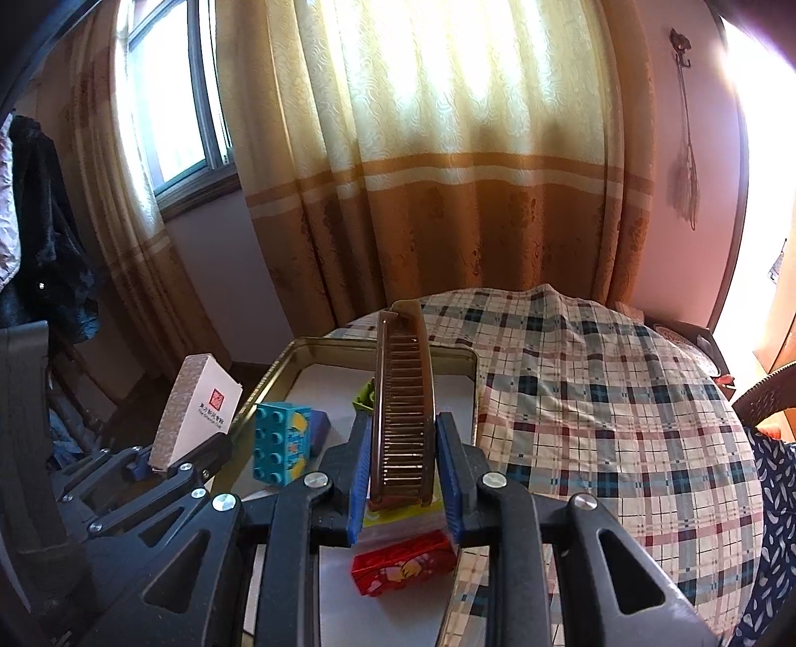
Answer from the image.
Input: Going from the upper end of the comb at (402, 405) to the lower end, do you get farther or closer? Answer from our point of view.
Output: closer
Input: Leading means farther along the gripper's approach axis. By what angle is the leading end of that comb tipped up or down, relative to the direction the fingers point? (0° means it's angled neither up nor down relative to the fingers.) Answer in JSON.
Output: {"direction": "up", "degrees": 41}
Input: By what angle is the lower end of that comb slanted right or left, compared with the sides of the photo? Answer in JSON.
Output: {"direction": "none", "degrees": 0}
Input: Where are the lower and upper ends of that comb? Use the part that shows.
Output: (402, 510) and (403, 300)
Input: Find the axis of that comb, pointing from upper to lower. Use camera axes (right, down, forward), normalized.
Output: (-0.02, 0.79, -0.61)
